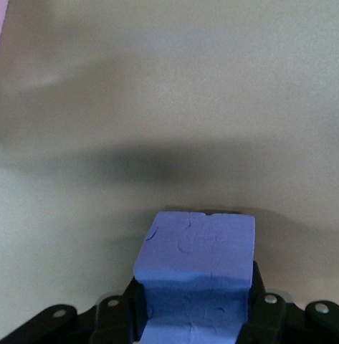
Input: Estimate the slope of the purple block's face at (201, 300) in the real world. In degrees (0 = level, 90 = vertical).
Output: 8°
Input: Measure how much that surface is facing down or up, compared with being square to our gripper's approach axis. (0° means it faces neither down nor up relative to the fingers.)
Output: 11° down
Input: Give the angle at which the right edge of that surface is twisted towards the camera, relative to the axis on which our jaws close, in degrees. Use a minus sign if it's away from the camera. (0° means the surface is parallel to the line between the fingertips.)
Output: 8
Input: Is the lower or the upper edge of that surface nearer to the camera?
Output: the upper edge
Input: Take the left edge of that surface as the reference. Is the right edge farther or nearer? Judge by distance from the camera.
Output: nearer
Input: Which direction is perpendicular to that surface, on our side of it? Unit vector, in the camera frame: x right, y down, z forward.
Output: [-0.28, 0.30, -0.91]
